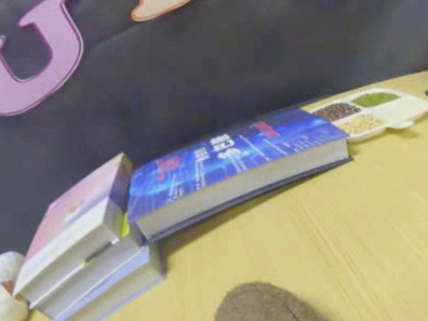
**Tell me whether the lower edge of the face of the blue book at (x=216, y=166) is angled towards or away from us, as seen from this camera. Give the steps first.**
Normal (right, down, forward): [-0.36, -0.85, -0.38]
Result: towards

